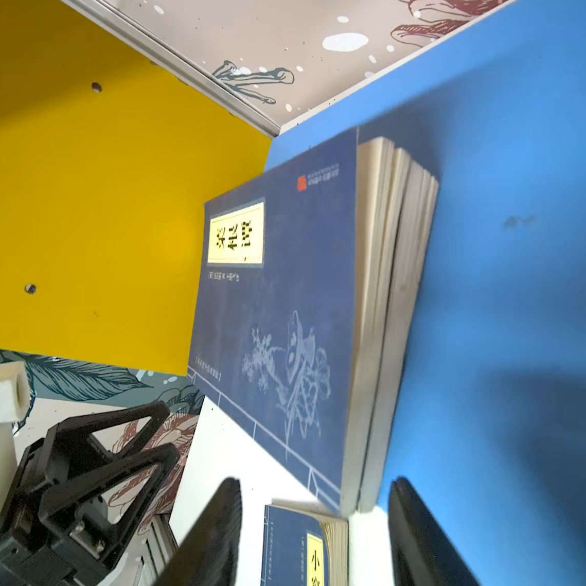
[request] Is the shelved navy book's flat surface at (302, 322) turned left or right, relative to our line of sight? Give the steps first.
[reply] Normal (right, down, forward): [-0.85, -0.07, -0.53]
Result: left
